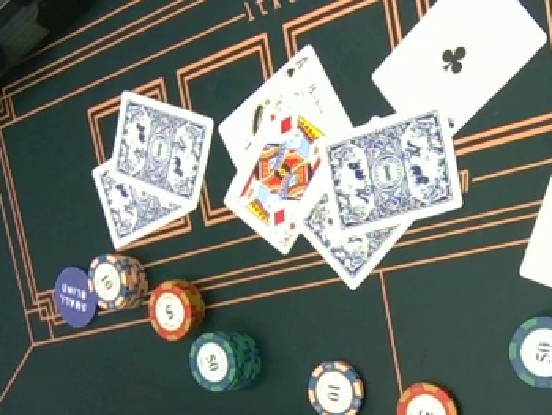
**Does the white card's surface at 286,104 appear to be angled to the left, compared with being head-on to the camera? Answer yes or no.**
Yes.

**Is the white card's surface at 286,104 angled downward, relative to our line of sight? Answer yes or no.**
No.

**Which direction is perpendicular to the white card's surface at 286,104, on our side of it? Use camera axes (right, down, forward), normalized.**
x=-0.60, y=-0.08, z=-0.79

